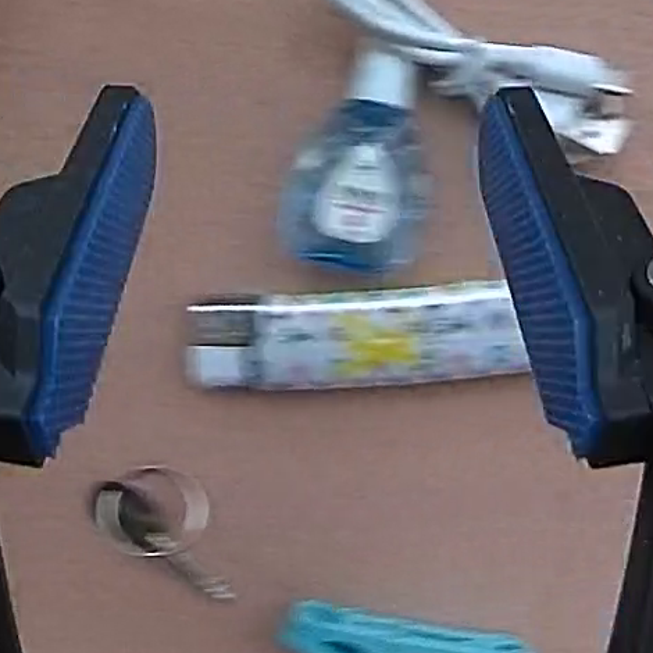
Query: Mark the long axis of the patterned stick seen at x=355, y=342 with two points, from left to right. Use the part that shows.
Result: x=183, y=347 and x=525, y=326
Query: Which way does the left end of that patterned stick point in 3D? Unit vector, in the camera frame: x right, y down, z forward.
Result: (-0.99, 0.05, 0.15)
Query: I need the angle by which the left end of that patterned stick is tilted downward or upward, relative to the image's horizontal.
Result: 4 deg down
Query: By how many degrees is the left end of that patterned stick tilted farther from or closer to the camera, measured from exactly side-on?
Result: 7 deg farther
